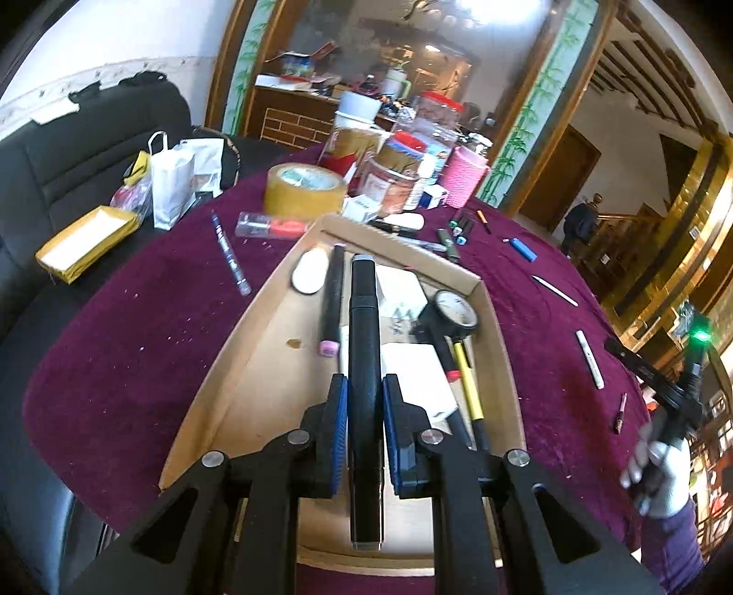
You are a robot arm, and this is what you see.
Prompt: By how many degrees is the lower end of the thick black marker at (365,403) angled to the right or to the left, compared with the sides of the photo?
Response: right by 1°

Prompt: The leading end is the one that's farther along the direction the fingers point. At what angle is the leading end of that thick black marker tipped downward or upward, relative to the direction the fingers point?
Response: up by 43°

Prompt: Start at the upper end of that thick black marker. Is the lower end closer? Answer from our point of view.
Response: yes

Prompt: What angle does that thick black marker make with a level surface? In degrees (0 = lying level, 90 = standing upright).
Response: 13°

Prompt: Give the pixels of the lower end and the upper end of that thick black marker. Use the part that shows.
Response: (368,547) and (363,255)

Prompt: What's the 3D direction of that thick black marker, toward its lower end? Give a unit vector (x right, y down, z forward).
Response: x=0.02, y=0.84, z=-0.55

